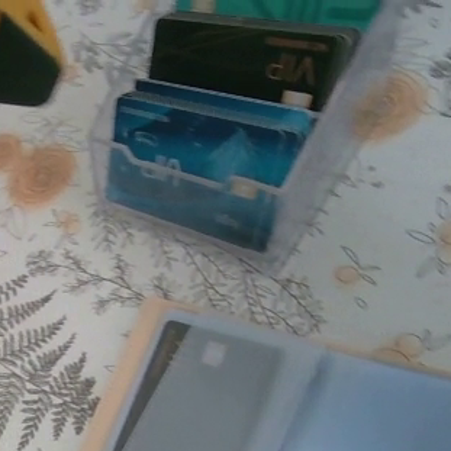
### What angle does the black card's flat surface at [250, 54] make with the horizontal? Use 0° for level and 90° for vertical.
45°.

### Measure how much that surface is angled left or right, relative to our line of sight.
Left by 25°.

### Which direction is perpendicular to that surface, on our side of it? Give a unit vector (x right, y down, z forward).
x=-0.45, y=0.21, z=-0.87

